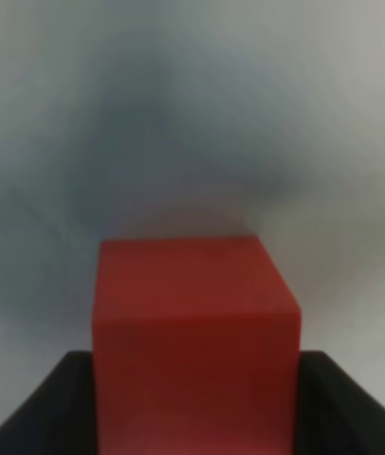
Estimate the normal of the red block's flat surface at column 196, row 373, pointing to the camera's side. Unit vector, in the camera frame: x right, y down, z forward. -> x=0.12, y=0.26, z=-0.96
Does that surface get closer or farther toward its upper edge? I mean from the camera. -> closer
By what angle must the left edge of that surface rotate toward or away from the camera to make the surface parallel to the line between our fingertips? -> turn it 6 degrees away from the camera
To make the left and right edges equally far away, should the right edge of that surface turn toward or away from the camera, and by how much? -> turn it 8 degrees toward the camera
